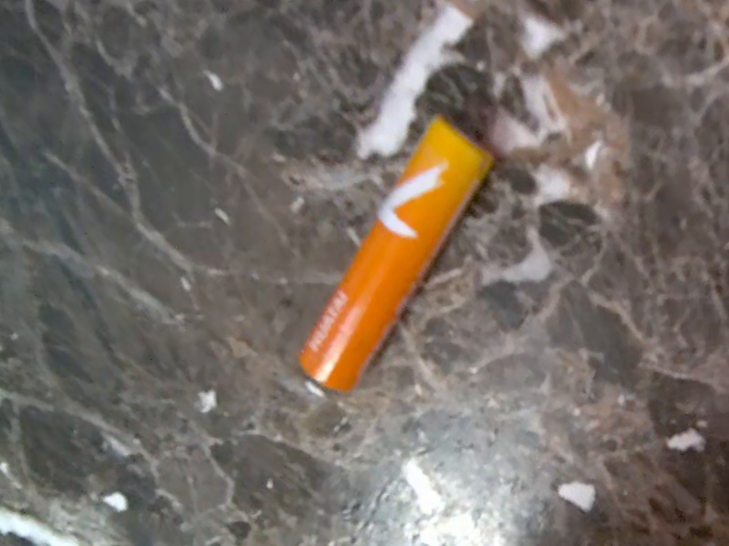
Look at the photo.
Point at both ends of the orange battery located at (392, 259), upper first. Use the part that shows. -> (465, 135) and (320, 384)
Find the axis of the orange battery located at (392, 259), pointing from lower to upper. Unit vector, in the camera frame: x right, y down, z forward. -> [0.49, -0.81, -0.32]
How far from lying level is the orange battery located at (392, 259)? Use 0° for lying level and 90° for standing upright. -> 0 deg.
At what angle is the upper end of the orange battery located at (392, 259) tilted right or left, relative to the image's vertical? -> 30 deg right.
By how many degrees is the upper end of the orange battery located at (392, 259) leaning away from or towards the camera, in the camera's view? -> 17 deg towards the camera.
